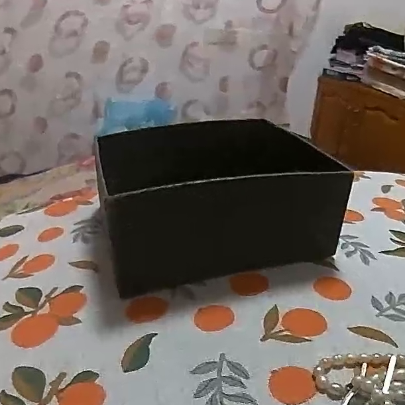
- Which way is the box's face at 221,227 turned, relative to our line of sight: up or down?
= down
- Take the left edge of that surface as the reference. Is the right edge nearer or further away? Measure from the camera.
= further away
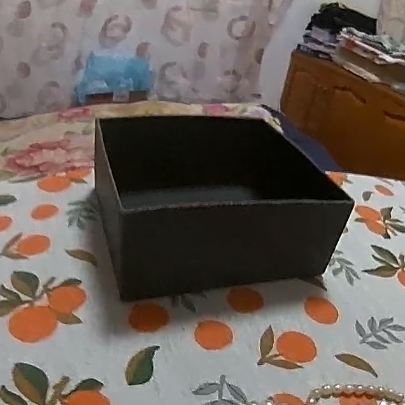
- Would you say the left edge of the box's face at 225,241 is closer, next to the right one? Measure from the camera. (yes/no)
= yes
